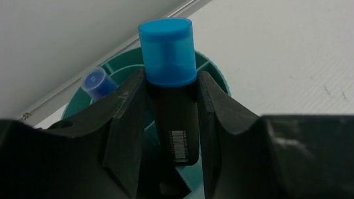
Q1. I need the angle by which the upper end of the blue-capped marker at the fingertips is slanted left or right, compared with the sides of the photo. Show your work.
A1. Ends: upper (166, 18); lower (180, 166)
Result: 5° left

